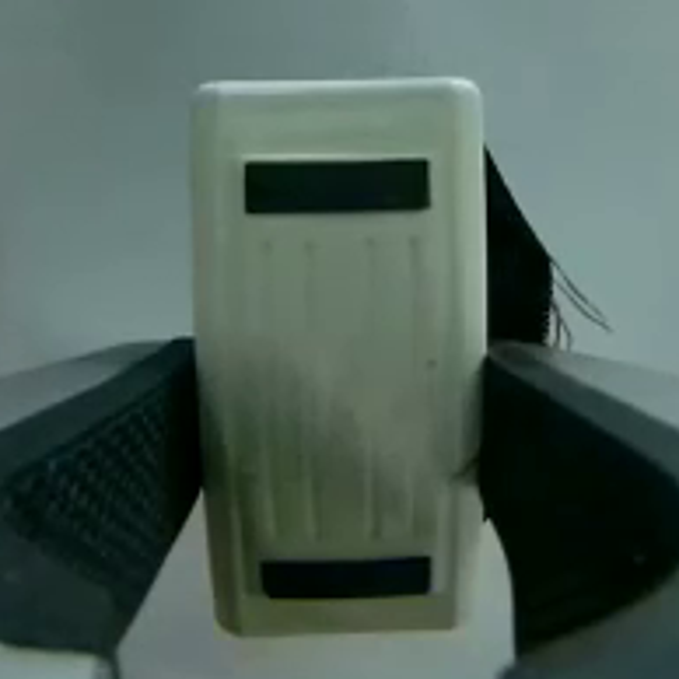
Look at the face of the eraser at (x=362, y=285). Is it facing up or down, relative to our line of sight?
down
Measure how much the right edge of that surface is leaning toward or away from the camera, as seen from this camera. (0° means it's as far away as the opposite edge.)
7 degrees away from the camera
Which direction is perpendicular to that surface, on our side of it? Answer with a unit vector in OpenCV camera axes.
[0.08, 0.27, -0.96]
